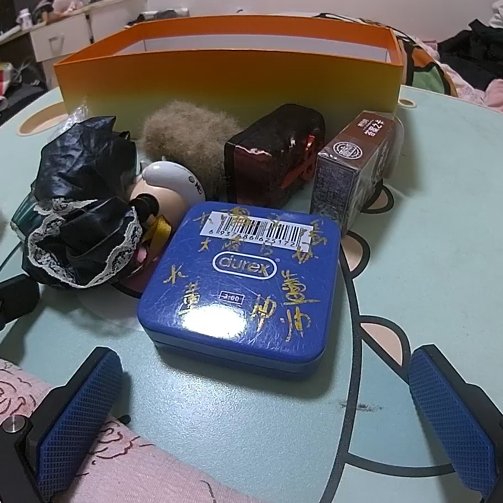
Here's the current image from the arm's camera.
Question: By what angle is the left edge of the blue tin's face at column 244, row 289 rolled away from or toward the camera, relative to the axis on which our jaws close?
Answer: away by 1 degree

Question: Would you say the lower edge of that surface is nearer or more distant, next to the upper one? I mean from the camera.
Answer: nearer

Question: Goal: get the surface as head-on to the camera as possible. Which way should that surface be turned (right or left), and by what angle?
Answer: turn it right by 4 degrees

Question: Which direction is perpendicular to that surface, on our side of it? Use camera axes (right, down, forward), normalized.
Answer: [-0.04, -0.64, -0.77]

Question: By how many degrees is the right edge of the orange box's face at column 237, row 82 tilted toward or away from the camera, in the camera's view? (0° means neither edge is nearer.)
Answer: toward by 18 degrees

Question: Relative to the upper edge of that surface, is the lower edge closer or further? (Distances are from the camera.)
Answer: further

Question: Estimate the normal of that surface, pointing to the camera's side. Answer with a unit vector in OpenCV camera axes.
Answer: [-0.24, 0.73, -0.64]

